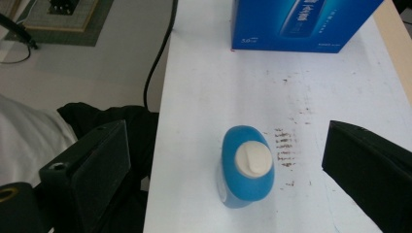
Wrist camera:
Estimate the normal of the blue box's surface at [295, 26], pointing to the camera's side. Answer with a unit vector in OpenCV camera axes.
(-0.05, 0.92, -0.40)
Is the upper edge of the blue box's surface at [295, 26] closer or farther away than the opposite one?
closer
